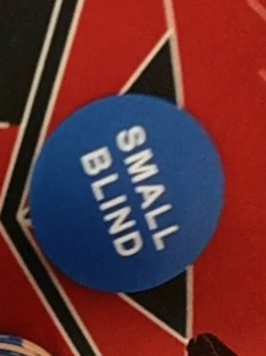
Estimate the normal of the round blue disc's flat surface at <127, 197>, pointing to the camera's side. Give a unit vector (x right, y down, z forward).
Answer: x=0.21, y=0.17, z=-0.96
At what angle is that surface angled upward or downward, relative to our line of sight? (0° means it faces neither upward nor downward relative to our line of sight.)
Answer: Downward by 12°.
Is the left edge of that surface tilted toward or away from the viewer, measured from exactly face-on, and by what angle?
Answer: Toward the viewer by 11°.
